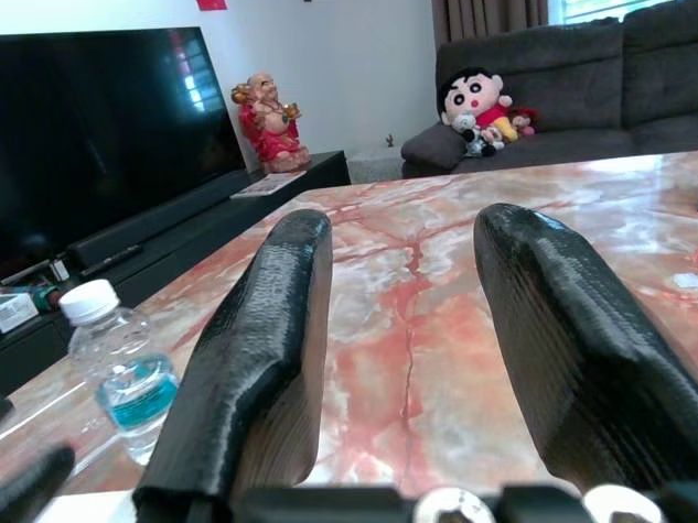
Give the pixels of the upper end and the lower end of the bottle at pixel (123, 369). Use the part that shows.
(86, 283) and (160, 455)
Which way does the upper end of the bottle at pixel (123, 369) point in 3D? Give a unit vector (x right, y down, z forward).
x=-0.27, y=-0.93, z=-0.23
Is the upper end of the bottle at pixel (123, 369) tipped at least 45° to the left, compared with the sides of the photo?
no
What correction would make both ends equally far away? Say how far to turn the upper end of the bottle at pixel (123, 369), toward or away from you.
turn it away from me by 17°
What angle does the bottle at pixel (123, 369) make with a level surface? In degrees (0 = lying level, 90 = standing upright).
80°
